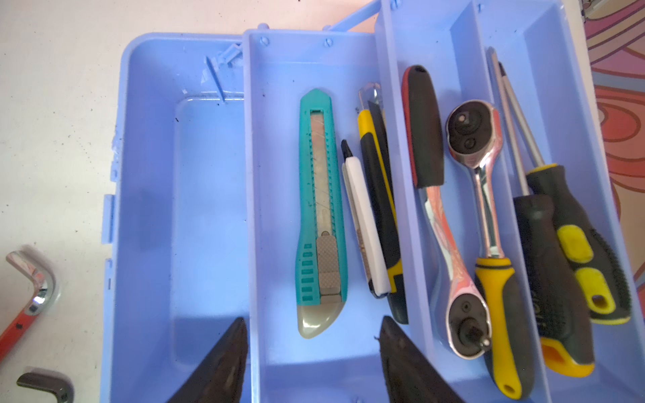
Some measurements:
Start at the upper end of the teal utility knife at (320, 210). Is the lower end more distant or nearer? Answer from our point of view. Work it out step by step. Ends: lower (325, 338); upper (316, 89)
Axis, upper to lower (right, down, forward): x=0.04, y=0.98, z=-0.21
Result: nearer
